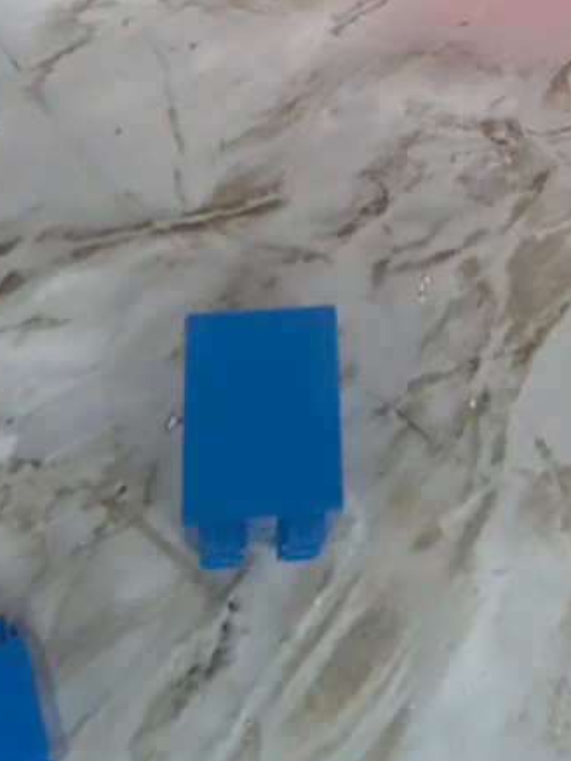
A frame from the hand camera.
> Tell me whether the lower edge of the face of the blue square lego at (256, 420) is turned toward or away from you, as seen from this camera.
Toward me
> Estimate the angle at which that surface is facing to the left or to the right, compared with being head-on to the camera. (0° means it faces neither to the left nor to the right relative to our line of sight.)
0°
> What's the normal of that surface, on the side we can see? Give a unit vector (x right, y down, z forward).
x=0.02, y=-0.24, z=-0.97
